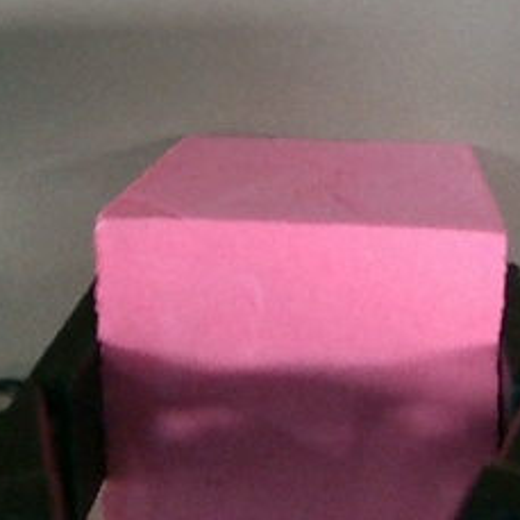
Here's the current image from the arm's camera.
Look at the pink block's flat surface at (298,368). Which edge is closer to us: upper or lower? Upper.
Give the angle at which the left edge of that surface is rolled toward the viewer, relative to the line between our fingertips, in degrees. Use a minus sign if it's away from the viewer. -3
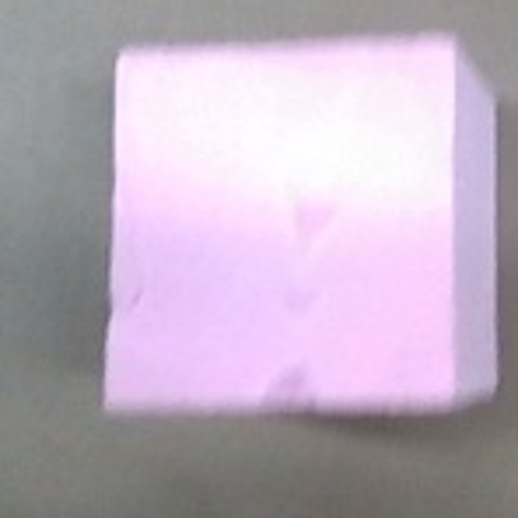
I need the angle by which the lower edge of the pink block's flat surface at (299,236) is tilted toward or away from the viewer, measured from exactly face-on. Toward by 3 deg.
